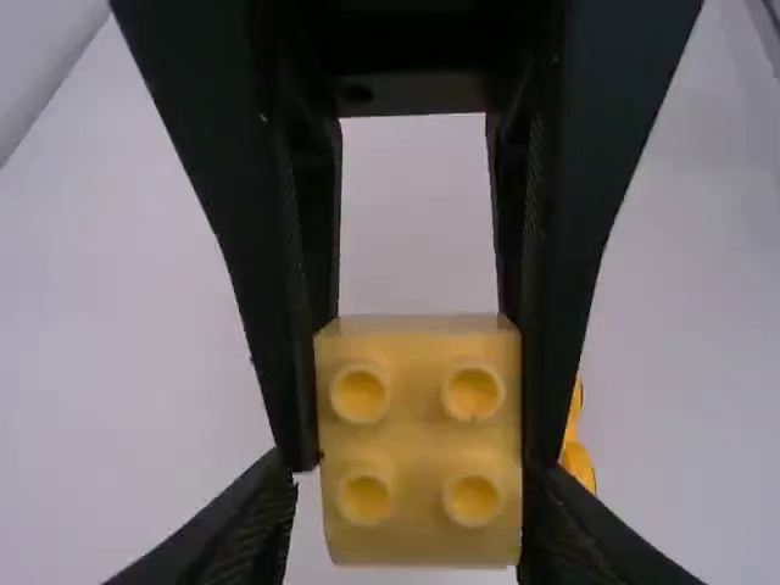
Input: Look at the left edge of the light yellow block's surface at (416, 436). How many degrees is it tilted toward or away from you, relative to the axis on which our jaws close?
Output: 1° away
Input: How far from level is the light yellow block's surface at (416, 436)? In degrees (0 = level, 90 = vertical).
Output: 34°
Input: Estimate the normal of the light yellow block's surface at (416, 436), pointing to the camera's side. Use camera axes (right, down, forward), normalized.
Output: (-0.04, 0.07, -1.00)
